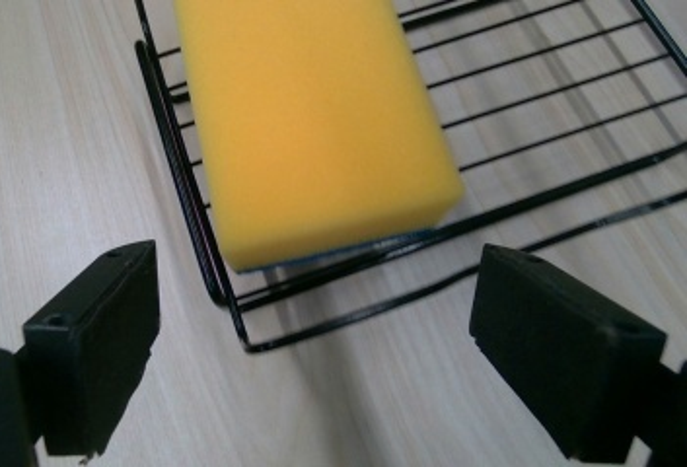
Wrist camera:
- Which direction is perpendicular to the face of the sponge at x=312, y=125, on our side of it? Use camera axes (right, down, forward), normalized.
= [0.10, -0.28, -0.95]
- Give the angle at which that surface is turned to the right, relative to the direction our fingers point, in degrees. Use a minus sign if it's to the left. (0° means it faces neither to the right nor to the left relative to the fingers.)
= -5
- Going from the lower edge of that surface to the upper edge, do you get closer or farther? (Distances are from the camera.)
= Farther
